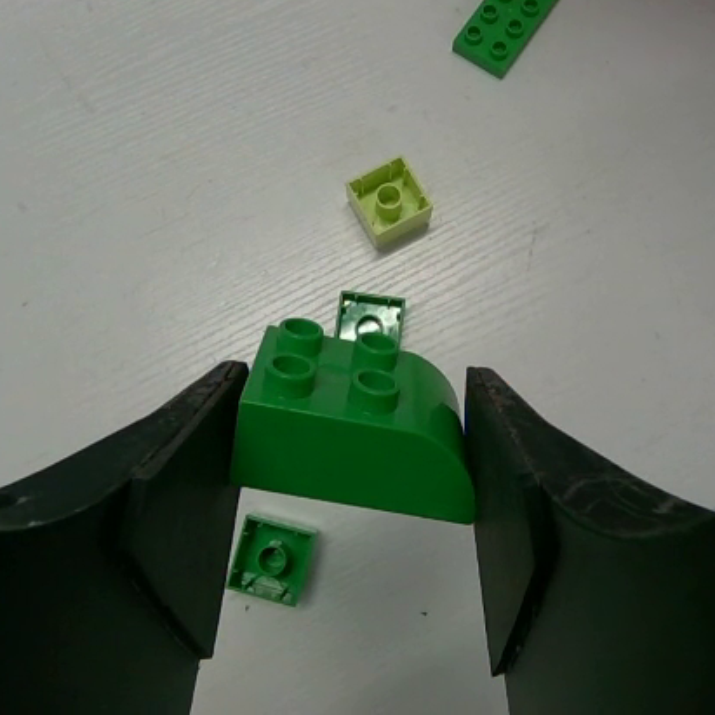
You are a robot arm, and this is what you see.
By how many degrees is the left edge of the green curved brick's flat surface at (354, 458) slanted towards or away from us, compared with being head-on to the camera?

away from us by 8 degrees

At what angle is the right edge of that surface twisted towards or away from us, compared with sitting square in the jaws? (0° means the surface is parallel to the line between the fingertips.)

towards us by 4 degrees

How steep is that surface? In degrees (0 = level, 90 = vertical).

37 degrees

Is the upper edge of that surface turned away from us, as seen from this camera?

no

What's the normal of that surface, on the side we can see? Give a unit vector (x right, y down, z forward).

(-0.11, 0.48, -0.87)

